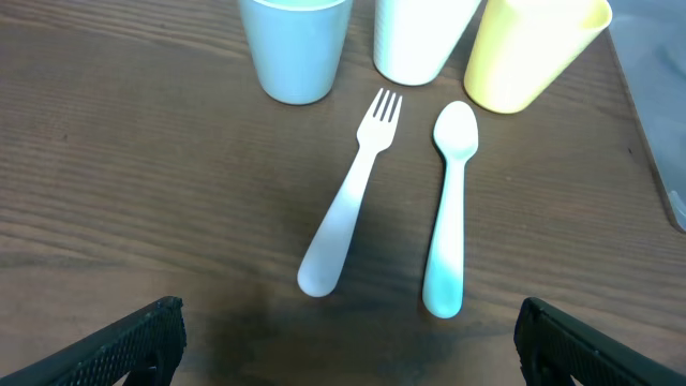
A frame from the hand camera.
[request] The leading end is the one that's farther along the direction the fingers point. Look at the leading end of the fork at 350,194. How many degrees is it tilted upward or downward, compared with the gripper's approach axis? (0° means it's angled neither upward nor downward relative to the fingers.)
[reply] Upward by 30°.
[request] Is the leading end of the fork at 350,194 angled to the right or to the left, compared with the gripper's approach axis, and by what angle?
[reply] To the right by 21°.
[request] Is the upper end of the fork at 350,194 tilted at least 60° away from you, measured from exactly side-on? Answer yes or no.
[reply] No.
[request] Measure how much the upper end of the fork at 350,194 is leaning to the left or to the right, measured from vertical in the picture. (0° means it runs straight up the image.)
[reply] To the right by 22°.
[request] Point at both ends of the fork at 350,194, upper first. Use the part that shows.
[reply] 391,92 and 310,295
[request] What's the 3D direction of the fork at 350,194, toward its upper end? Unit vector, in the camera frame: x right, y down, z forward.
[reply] (0.32, -0.78, 0.53)
